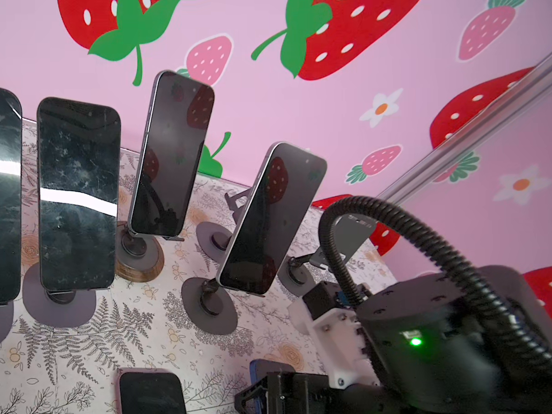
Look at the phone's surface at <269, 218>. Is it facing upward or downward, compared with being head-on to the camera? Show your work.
Normal (right, down, forward): (0.59, 0.23, -0.77)
Result: Down.
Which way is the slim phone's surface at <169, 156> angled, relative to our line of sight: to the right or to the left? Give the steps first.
Normal (right, down, forward): (0.74, 0.23, -0.63)
Result: Right.
